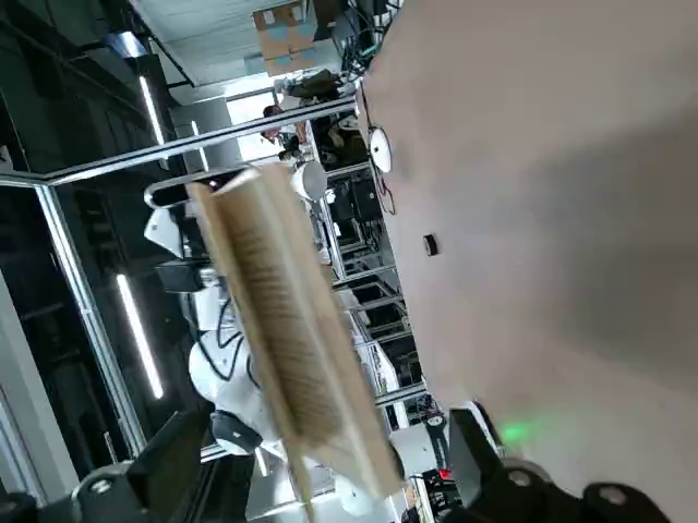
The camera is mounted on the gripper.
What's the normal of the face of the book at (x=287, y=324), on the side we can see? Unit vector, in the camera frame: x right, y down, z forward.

x=-0.67, y=0.20, z=-0.71

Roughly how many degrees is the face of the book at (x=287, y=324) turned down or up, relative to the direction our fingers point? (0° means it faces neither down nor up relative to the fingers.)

Down by 9°

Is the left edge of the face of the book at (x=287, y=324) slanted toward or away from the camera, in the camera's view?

Away

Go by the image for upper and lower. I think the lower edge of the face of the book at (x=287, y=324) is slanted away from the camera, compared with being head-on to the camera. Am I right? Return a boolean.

True

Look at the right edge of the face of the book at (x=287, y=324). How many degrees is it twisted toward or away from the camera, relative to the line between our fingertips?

Toward by 42°

